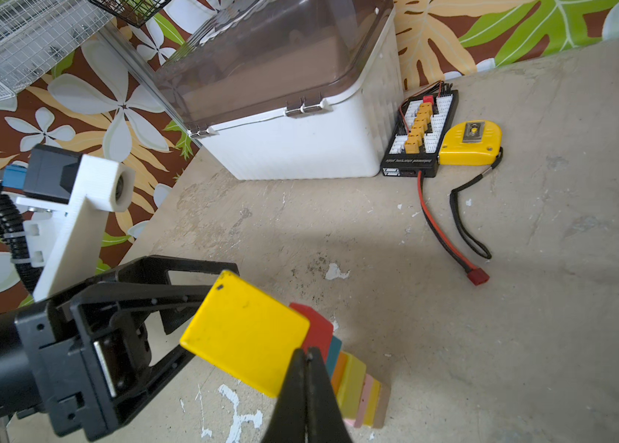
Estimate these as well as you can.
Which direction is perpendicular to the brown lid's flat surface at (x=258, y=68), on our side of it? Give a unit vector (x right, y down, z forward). (-0.41, 0.79, -0.45)
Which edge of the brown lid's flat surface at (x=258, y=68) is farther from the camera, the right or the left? left
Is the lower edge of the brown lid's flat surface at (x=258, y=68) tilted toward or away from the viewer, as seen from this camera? away
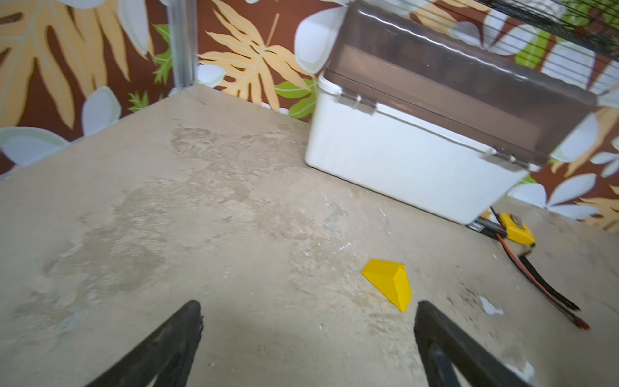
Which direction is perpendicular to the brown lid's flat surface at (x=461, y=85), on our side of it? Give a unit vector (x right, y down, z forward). (-0.20, 0.57, -0.80)
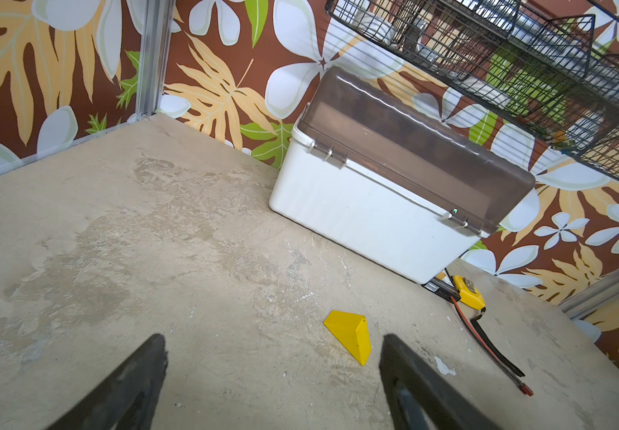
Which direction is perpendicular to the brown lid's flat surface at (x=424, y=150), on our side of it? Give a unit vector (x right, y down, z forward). (-0.06, 0.47, -0.88)
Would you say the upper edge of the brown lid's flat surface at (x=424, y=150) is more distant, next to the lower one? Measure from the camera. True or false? false
